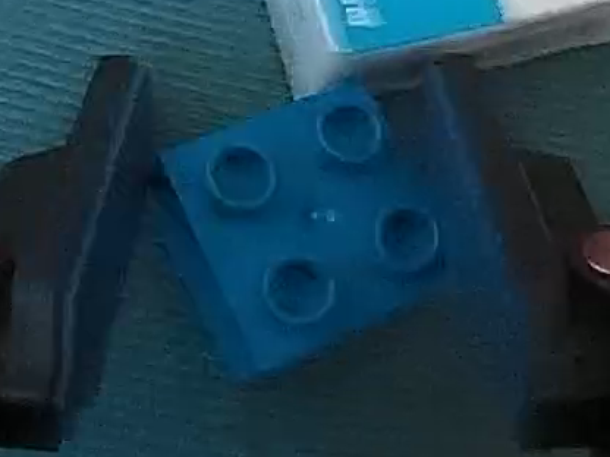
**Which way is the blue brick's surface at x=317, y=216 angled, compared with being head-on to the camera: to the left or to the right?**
right

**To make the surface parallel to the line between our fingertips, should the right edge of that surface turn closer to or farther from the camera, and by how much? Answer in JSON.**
{"turn": "closer", "degrees": 7}

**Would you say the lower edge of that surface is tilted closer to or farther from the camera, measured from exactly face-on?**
closer

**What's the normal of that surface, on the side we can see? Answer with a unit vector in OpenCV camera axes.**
(0.17, -0.20, -0.96)

